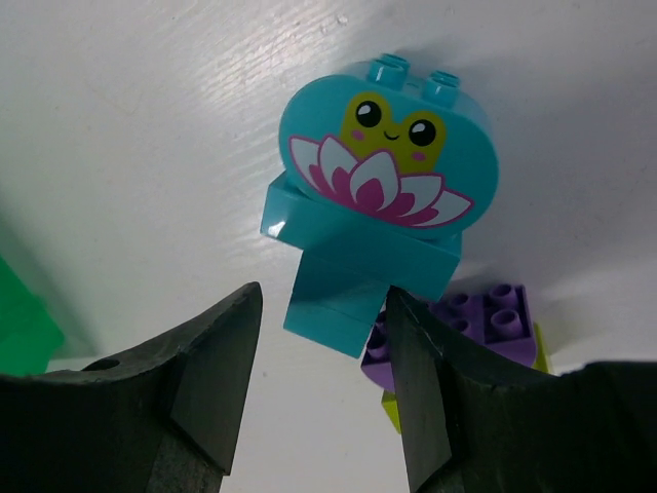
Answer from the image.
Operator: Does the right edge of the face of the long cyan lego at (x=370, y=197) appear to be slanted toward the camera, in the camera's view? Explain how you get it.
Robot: Normal (right, down, forward): [-0.27, 0.53, -0.80]
Result: yes
